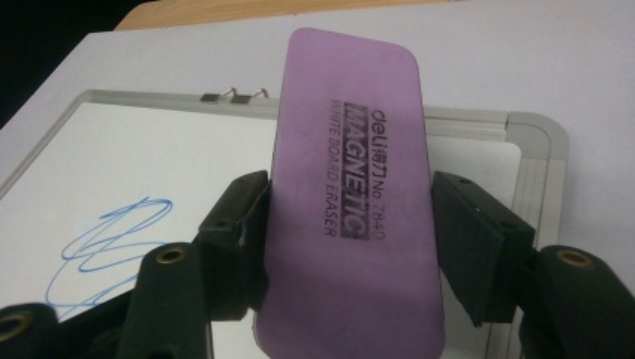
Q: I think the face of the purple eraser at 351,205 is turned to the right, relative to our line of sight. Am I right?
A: Yep
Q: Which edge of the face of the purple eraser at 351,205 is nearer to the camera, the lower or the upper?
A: The lower edge
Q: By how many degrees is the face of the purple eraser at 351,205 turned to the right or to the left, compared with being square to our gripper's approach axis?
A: 7° to the right
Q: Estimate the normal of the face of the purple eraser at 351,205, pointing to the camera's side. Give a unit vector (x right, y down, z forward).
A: x=0.10, y=-0.37, z=-0.92
